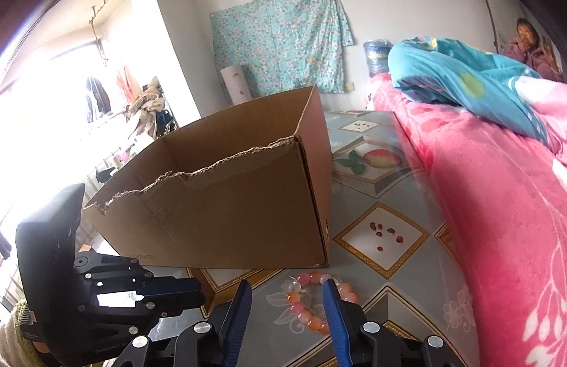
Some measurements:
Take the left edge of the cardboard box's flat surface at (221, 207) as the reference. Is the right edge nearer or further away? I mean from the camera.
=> Nearer
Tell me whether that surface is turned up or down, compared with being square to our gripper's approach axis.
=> Down
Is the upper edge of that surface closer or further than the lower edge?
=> Closer
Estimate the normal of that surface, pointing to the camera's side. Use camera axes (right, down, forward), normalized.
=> (-0.17, 0.57, -0.81)
